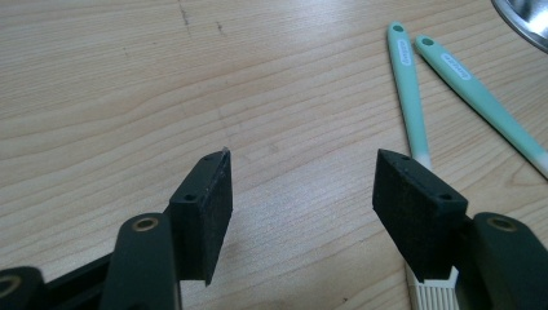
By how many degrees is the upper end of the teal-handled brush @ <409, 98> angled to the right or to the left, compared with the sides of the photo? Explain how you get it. Ends: upper <395, 21>; lower <422, 170>
Result: Left by 10 deg
